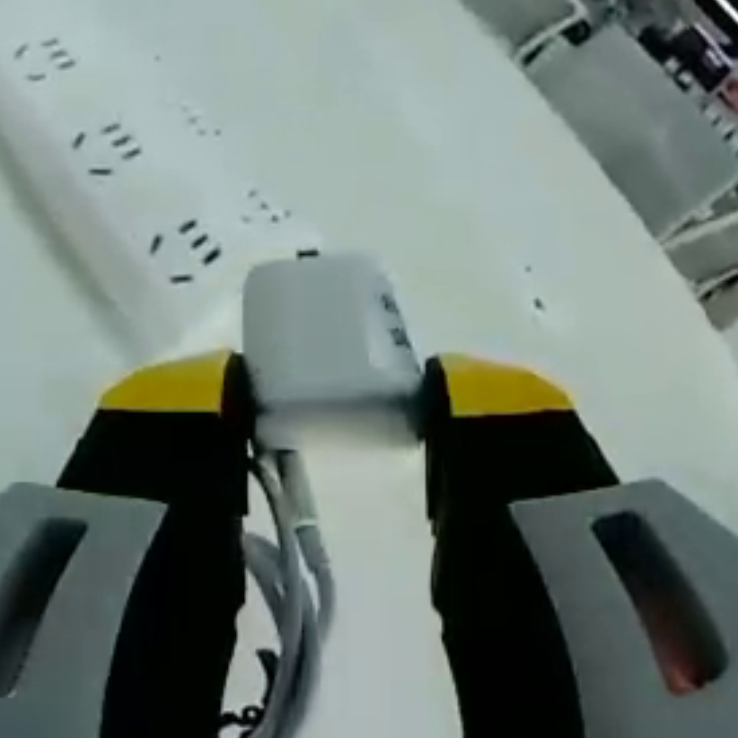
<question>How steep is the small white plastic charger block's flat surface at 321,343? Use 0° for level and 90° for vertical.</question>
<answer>42 degrees</answer>
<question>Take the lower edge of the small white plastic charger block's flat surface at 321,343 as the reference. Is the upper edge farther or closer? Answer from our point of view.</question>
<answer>farther</answer>
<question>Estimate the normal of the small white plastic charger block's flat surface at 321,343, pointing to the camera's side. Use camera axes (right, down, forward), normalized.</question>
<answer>[-0.02, -0.64, -0.77]</answer>
